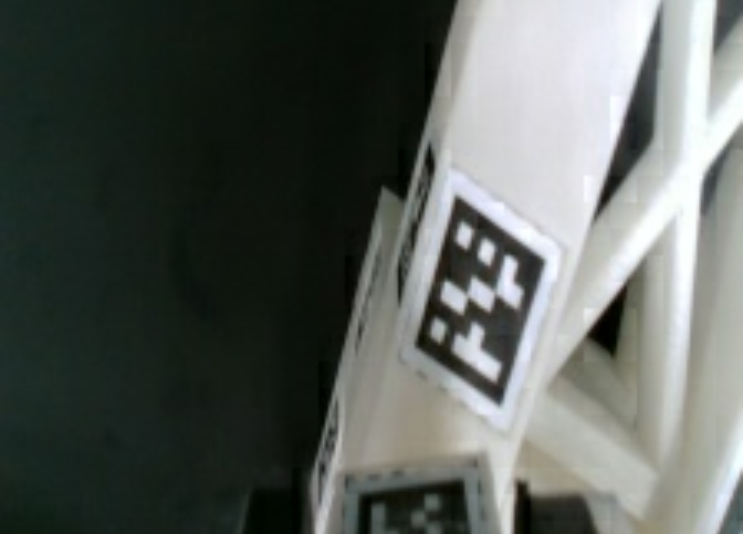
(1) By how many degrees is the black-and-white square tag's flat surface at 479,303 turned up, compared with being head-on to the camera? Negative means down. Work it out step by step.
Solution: Normal (right, down, forward): (-0.02, 0.30, -0.95)
Result: -20
